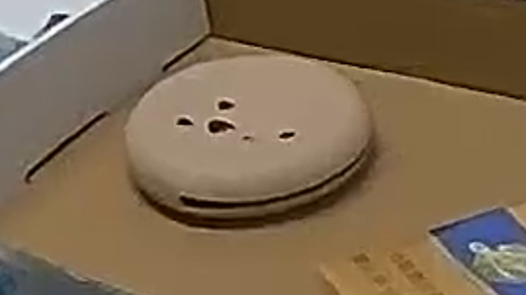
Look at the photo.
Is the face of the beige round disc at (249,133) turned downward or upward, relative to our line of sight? Upward
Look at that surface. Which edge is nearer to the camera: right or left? The right edge
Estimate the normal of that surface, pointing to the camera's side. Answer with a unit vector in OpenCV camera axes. [-0.08, -0.81, -0.58]
